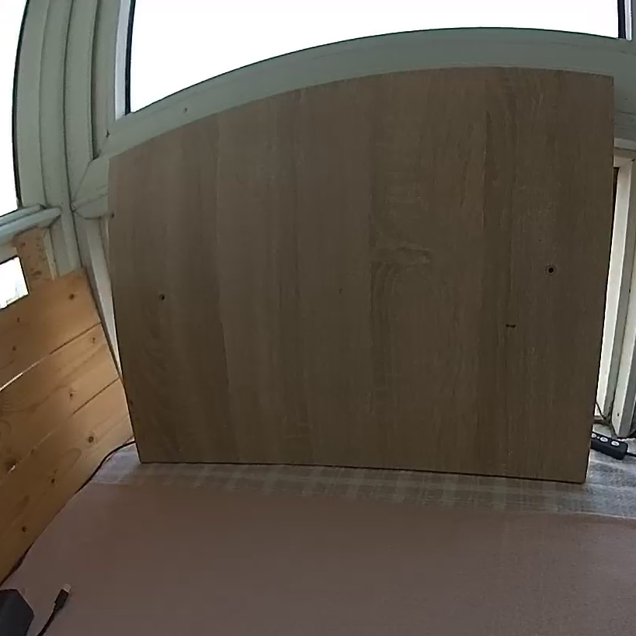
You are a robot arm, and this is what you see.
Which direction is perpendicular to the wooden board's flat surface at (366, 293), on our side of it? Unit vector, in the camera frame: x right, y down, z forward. x=-0.41, y=0.16, z=-0.90
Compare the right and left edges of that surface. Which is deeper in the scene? left
